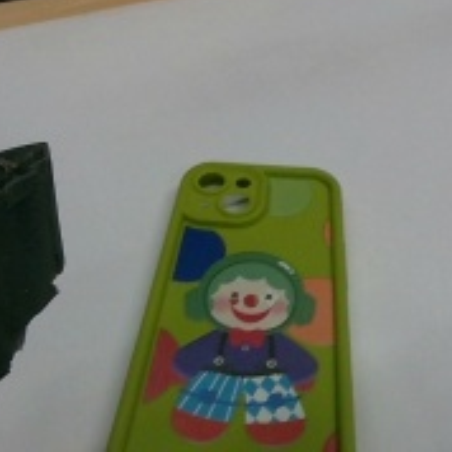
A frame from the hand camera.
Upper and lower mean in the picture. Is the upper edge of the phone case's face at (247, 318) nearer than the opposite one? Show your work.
Normal (right, down, forward): (-0.02, -0.69, -0.72)
Result: Nope
